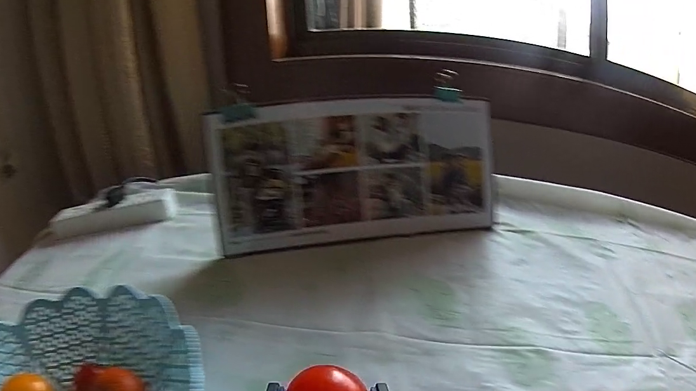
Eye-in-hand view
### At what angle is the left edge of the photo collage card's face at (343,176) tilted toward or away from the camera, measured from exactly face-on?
10° toward the camera

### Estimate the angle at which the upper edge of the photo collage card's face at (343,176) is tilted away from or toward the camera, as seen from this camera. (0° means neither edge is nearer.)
1° toward the camera

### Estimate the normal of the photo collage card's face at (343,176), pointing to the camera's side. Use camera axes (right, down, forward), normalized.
[0.18, 0.06, -0.98]

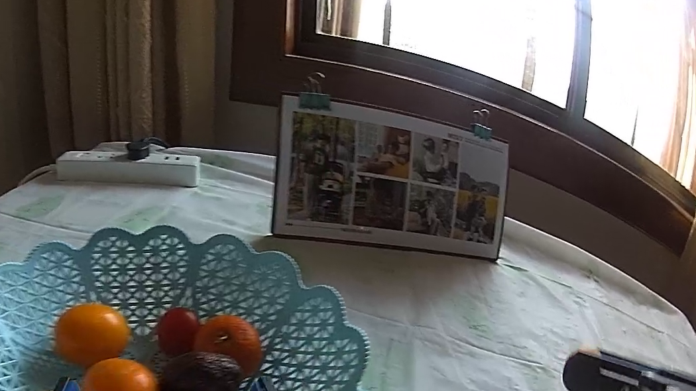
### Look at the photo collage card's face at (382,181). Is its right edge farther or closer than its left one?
Farther

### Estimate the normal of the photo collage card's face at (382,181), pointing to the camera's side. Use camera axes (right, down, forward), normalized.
[0.33, 0.06, -0.94]

